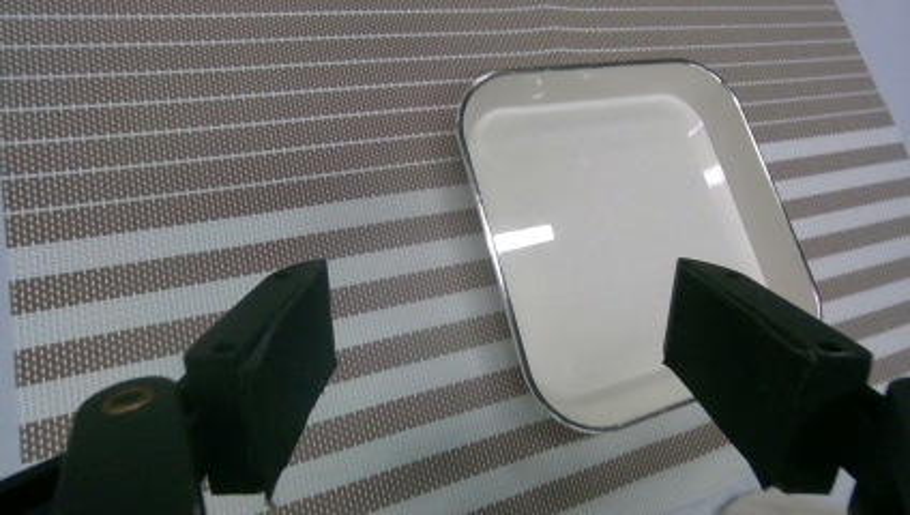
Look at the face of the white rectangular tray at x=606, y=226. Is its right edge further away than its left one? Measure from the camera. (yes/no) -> Yes
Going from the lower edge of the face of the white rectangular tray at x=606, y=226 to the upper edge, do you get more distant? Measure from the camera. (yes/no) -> Yes
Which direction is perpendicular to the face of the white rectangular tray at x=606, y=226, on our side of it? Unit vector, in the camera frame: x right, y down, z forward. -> [0.25, -0.25, -0.93]
